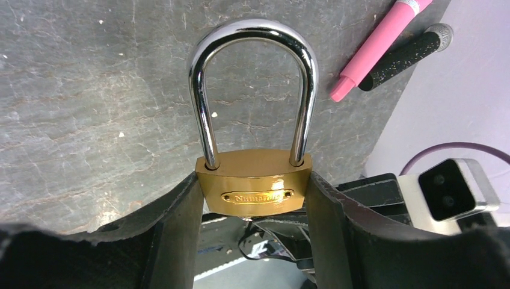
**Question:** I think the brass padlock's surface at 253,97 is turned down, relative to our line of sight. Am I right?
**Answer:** Yes.

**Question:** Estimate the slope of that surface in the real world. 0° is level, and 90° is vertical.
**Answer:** 0 deg.

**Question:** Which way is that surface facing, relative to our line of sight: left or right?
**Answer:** Right.

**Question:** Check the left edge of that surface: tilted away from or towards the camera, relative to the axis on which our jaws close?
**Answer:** Towards.

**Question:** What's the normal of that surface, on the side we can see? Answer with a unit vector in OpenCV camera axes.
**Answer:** [0.58, 0.47, -0.66]

